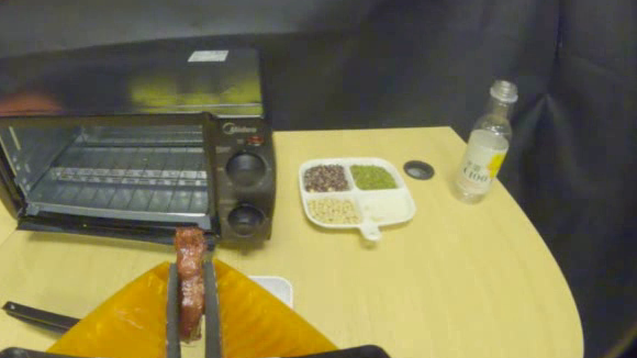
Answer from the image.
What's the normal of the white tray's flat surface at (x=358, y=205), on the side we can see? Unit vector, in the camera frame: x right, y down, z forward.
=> x=0.07, y=-0.77, z=-0.63
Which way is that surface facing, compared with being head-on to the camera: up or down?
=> up
